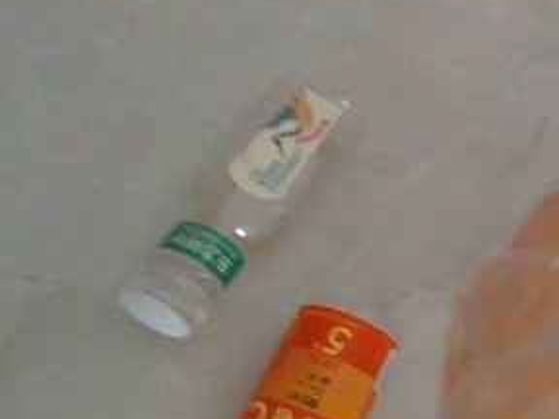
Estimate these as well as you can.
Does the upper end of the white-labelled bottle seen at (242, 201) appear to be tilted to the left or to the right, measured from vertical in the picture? to the right
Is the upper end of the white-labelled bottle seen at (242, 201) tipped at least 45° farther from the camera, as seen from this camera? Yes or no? no
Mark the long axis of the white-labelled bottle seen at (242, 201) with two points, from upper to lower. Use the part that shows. (326, 84) and (151, 329)
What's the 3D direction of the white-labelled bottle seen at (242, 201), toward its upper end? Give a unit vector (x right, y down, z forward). (0.48, -0.77, 0.42)
